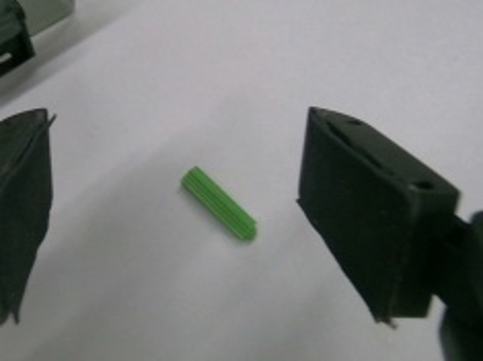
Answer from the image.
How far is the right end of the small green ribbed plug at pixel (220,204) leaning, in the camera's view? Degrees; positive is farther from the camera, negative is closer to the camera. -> -4
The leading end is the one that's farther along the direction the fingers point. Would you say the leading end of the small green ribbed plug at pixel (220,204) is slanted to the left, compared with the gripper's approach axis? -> Yes.
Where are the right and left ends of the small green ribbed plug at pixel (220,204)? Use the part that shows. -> (254,236) and (187,173)
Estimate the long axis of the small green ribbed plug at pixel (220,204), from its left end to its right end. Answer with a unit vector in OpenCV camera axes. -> x=0.74, y=0.67, z=-0.08
